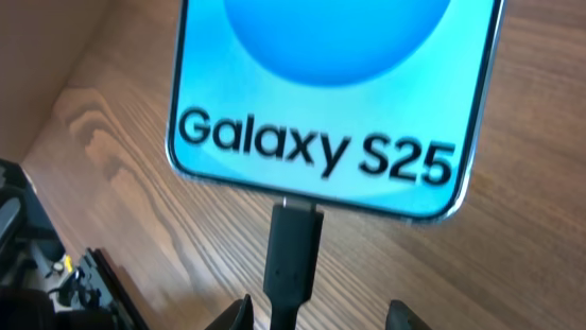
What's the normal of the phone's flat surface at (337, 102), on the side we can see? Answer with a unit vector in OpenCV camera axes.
[-0.26, 0.04, -0.97]

